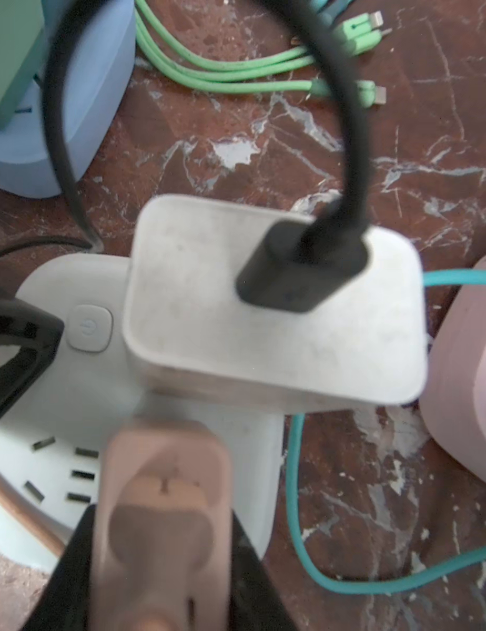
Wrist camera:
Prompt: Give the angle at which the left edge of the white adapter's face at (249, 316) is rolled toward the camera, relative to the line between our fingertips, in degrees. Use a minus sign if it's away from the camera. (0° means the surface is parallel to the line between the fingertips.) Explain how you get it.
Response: Normal (right, down, forward): x=0.15, y=-0.26, z=-0.95
Line between the fingertips: x=0.97, y=0.00, z=0.25
Result: -5

